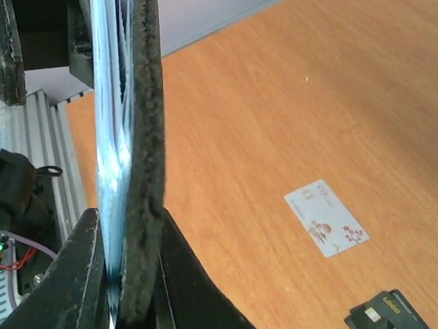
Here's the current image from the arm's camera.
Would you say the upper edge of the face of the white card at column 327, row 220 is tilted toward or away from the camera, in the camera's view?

Away

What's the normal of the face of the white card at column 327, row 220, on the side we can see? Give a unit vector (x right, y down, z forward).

(-0.18, -0.53, -0.83)

